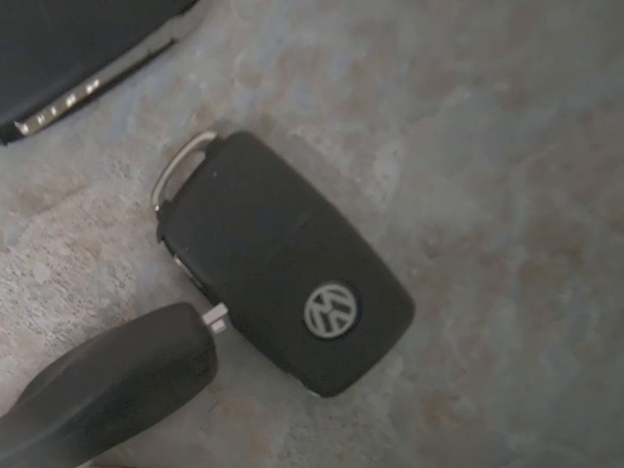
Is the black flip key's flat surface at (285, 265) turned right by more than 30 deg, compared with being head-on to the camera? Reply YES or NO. NO
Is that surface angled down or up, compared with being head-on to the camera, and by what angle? up by 6 deg
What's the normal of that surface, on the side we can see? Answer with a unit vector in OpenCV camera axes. (0.34, -0.15, -0.93)
